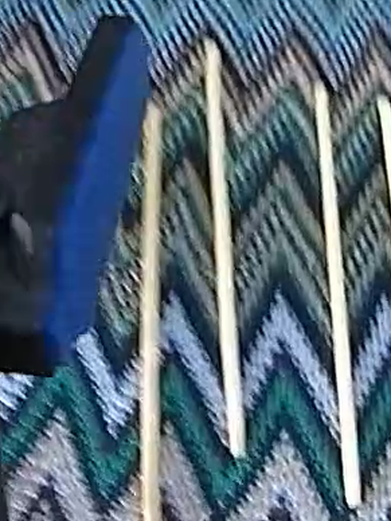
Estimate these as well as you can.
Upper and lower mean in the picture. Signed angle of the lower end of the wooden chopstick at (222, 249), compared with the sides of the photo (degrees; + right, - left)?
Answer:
4
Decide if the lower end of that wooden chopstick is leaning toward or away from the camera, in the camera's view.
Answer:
toward
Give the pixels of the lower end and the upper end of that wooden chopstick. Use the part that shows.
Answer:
(238, 457) and (211, 38)
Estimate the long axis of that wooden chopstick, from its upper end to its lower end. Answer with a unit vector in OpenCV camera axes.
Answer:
(0.03, 0.95, -0.30)
